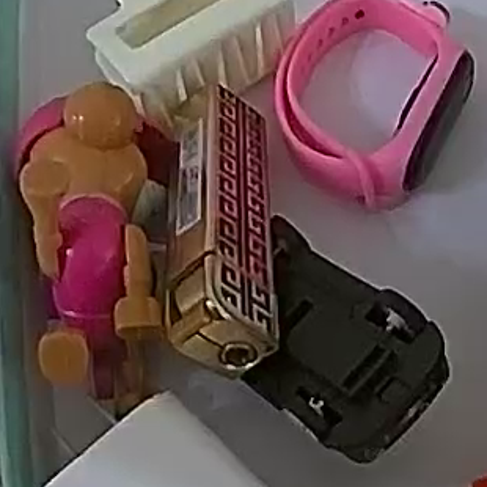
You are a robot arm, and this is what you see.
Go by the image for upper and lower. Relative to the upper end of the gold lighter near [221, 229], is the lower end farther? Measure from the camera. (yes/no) No
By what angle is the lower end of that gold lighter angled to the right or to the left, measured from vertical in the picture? 0°
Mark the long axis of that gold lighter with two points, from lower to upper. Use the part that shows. [221, 375] and [221, 83]
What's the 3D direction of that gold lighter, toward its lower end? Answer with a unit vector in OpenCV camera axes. x=0.01, y=0.73, z=-0.68
